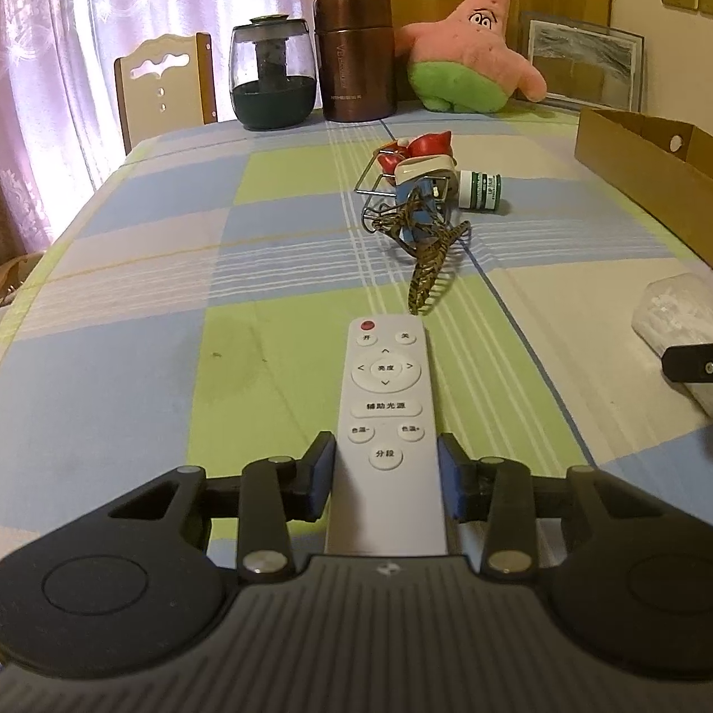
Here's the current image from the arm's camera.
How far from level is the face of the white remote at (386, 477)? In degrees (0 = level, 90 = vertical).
6°.
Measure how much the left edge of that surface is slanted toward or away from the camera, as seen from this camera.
Away by 2°.
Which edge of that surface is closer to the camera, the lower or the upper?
Lower.
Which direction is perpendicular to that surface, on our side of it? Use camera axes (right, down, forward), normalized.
(-0.07, -0.76, -0.65)
